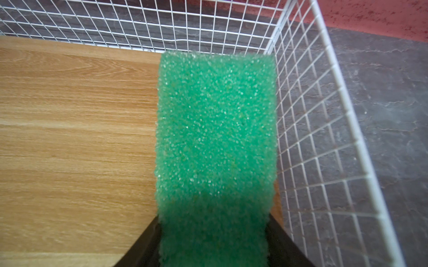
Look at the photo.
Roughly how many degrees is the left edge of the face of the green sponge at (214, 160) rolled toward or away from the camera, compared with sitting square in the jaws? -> Away by 1°.
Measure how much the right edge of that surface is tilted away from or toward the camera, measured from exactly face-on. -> Away by 1°.
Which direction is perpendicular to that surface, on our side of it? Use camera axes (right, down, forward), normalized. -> (0.01, -0.05, -1.00)
